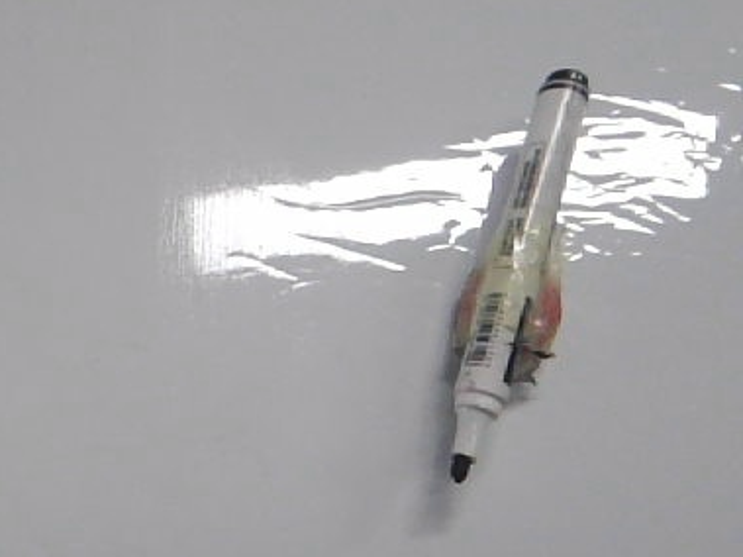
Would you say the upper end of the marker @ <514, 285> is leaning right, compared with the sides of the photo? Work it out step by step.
Ends: upper <570, 69>; lower <463, 483>
Result: Yes.
